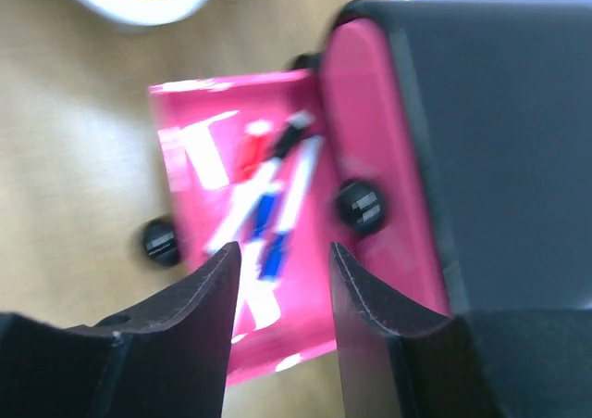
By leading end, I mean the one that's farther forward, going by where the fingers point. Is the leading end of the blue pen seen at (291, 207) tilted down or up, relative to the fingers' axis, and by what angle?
Up by 29 degrees.
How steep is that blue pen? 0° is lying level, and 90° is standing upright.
1 degree.
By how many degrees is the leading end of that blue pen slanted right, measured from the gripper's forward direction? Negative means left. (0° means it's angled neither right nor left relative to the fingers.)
21
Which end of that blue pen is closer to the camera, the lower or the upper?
The lower end.
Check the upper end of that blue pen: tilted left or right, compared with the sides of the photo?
Right.
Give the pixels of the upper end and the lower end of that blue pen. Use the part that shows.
(315, 134) and (266, 281)
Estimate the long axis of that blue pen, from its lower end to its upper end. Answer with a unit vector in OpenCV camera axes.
x=0.31, y=-0.94, z=0.16
